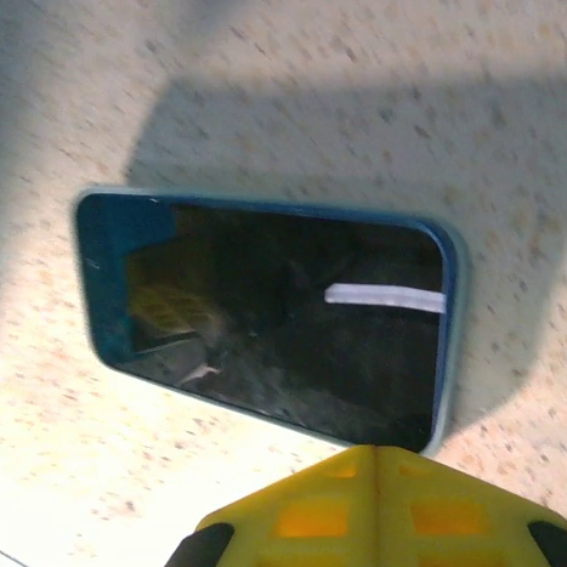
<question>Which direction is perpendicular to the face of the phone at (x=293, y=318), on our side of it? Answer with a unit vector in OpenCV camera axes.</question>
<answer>(-0.57, 0.15, -0.81)</answer>
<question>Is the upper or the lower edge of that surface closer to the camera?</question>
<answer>The upper edge</answer>
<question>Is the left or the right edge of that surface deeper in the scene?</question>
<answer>The left edge</answer>
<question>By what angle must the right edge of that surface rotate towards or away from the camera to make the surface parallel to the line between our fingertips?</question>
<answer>Turn it 24 degrees away from the camera</answer>
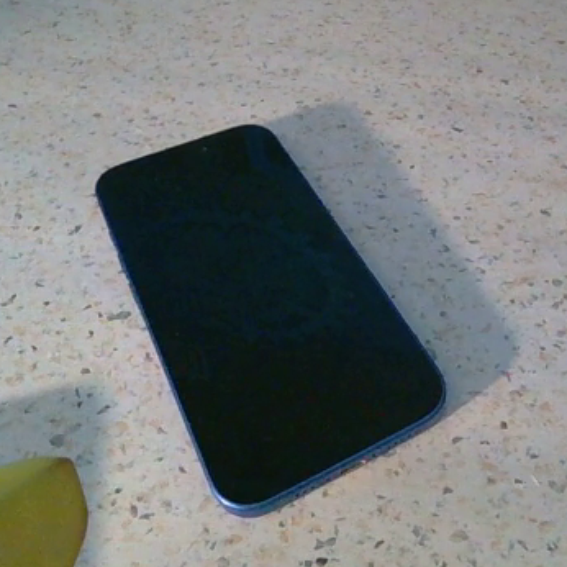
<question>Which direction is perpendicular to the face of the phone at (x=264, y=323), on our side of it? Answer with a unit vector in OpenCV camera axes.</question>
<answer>(-0.10, -0.63, -0.77)</answer>
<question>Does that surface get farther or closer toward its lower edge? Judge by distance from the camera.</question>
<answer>Closer</answer>
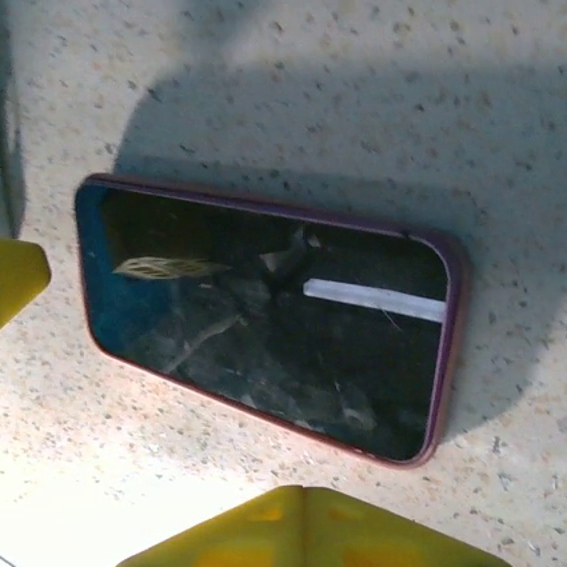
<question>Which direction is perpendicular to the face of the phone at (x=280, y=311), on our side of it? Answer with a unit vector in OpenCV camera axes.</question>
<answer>(-0.54, 0.17, -0.82)</answer>
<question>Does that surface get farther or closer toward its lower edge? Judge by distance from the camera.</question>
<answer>Farther</answer>
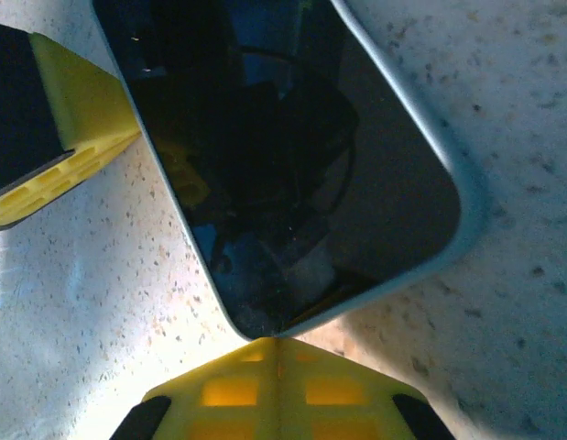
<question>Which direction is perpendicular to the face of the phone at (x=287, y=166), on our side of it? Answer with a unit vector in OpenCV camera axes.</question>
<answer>(-0.56, 0.10, -0.82)</answer>
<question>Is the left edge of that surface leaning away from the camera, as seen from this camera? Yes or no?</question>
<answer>Yes</answer>
